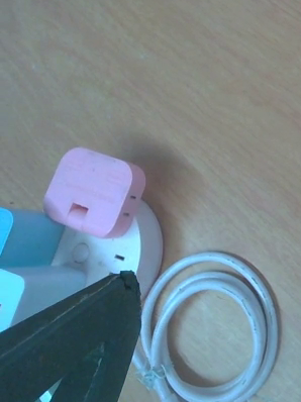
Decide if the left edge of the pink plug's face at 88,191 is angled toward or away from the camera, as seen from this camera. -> Away
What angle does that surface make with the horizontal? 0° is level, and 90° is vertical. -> 0°
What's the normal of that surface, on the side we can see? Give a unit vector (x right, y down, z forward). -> (-0.55, -0.13, -0.83)
